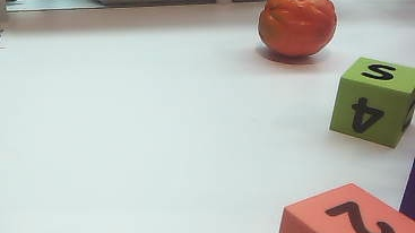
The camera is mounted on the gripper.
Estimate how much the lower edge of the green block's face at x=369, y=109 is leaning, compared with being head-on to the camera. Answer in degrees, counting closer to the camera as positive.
-26
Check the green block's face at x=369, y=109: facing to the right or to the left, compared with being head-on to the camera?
To the left
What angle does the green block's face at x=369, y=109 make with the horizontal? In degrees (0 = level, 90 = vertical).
87°
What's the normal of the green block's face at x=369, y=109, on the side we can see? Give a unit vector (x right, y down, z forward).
[-0.52, 0.42, -0.75]
